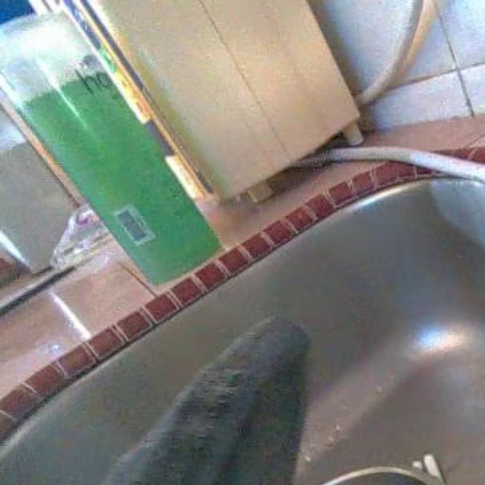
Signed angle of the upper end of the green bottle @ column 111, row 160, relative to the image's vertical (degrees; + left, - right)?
35
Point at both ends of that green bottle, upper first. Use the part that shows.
column 13, row 20 and column 187, row 271
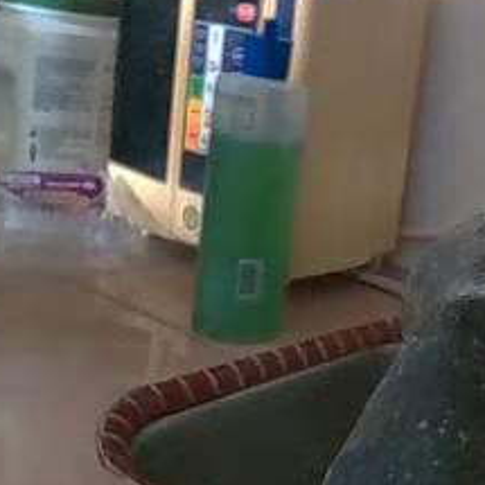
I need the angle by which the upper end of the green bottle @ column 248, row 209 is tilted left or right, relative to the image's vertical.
right by 6 degrees
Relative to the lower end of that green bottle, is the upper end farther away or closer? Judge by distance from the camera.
closer
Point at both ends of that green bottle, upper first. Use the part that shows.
column 262, row 78 and column 234, row 341
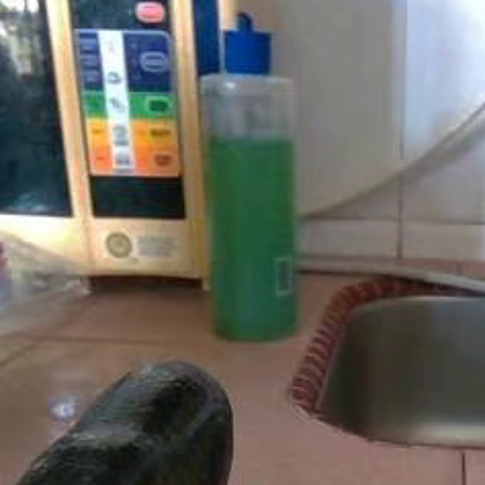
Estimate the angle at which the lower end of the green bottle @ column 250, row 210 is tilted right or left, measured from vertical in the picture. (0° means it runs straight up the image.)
right by 2 degrees
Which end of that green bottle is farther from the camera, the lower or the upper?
lower
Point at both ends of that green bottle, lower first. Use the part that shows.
column 254, row 341 and column 245, row 72
